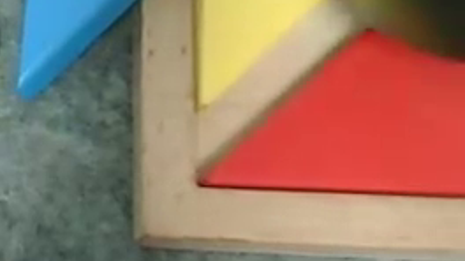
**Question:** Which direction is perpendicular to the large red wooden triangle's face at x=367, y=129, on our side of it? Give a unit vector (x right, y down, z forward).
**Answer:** [0.29, -0.30, -0.91]

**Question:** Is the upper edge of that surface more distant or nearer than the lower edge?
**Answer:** more distant

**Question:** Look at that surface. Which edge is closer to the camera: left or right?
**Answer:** left

